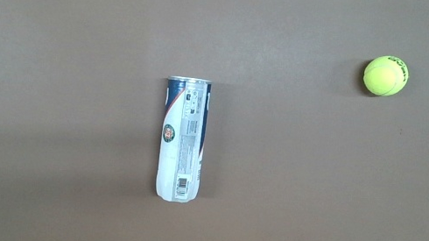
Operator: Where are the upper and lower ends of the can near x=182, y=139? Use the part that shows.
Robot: x=188, y=77 and x=176, y=201
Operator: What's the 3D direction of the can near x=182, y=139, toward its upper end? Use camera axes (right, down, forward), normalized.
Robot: x=0.11, y=-0.99, z=-0.10
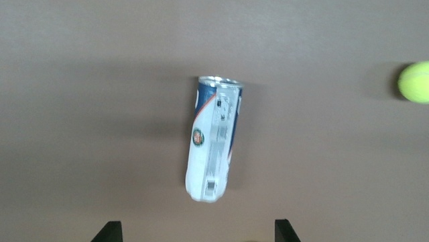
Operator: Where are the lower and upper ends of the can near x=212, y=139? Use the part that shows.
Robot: x=203, y=202 and x=222, y=77
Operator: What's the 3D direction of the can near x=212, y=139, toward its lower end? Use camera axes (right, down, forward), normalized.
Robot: x=-0.15, y=0.95, z=0.27
